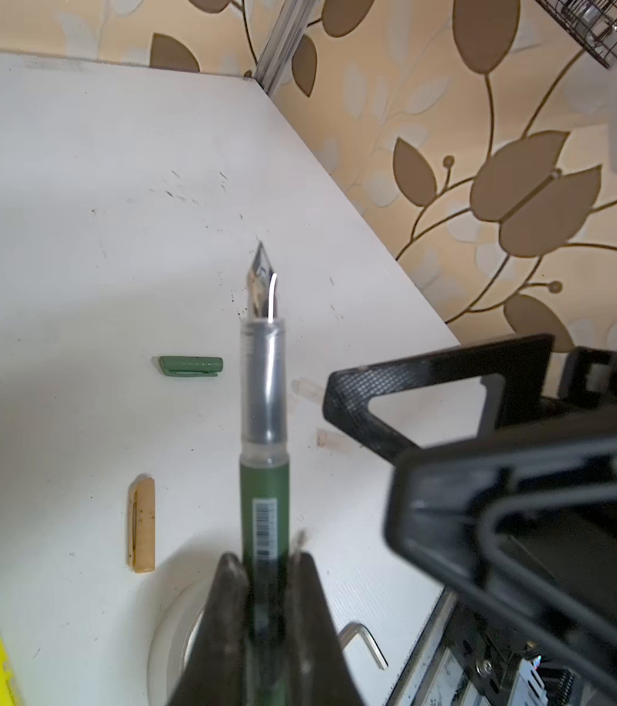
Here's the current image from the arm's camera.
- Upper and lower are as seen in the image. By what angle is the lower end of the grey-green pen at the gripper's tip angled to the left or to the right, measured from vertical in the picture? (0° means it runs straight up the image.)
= 0 degrees
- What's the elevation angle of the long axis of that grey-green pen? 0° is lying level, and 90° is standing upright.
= 27 degrees
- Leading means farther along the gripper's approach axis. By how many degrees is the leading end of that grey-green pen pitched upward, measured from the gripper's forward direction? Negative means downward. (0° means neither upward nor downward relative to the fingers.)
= 60
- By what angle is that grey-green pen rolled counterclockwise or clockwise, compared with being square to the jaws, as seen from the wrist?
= 0 degrees
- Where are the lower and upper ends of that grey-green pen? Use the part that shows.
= (264, 705) and (265, 244)
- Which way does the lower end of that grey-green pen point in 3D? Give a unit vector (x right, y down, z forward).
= [0.00, 1.00, -0.05]
